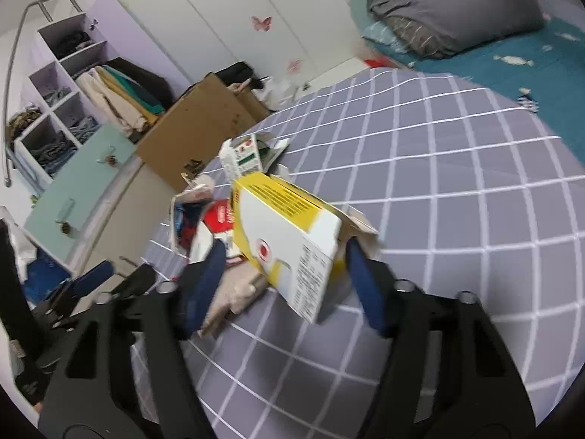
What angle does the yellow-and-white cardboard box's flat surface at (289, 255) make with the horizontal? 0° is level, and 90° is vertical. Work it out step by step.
Normal (right, down, forward): (-0.77, 0.22, -0.60)
Up: (-0.55, -0.53, -0.65)
Result: 46 degrees
